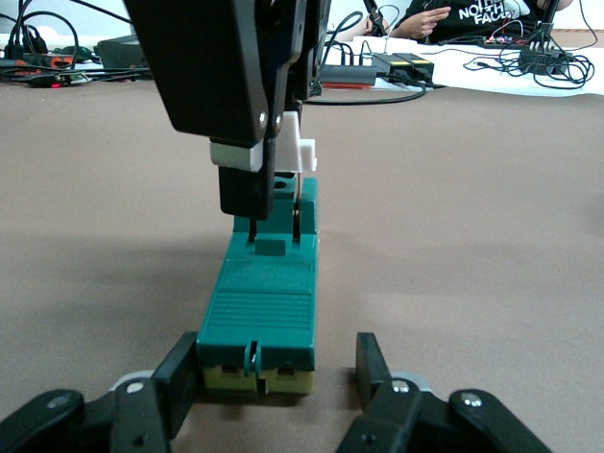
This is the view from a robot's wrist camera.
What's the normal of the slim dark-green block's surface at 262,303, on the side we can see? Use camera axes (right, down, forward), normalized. x=0.00, y=-0.81, z=-0.58
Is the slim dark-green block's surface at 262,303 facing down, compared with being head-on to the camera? Nope
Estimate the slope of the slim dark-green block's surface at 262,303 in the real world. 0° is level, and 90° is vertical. 3°
